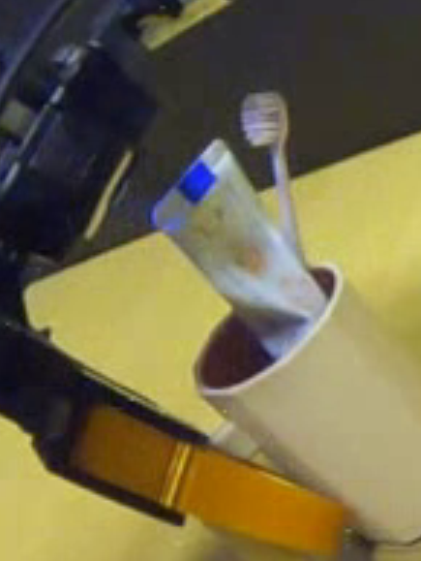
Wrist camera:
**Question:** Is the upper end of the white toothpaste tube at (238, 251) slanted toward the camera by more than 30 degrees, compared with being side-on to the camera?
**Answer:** no

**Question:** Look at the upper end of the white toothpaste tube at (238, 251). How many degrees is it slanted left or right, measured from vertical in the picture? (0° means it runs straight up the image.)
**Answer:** left by 35 degrees

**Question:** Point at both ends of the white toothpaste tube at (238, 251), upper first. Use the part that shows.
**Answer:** (179, 161) and (304, 338)

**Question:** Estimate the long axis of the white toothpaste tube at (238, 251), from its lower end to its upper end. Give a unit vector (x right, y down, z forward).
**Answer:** x=-0.55, y=-0.75, z=-0.36

